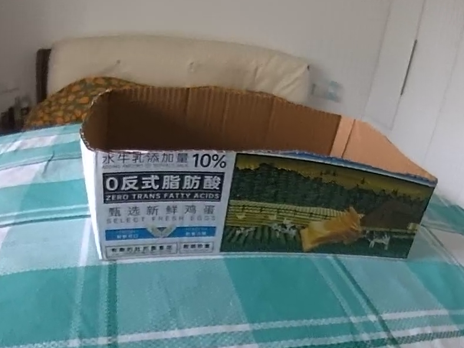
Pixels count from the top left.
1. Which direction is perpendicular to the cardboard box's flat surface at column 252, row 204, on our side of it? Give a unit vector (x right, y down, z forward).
[0.25, 0.38, -0.89]
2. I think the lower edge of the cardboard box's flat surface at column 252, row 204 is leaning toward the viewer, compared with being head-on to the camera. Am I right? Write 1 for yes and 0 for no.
0
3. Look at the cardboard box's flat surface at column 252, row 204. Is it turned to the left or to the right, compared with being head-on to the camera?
Right
